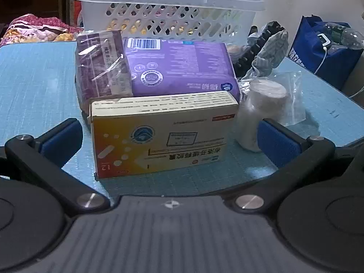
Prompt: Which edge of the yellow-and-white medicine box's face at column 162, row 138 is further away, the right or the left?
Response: Right

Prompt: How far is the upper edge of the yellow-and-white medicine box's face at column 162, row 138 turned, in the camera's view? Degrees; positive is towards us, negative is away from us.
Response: 42

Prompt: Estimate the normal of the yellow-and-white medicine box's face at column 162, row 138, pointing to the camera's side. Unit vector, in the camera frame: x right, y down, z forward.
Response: (0.32, 0.64, -0.70)

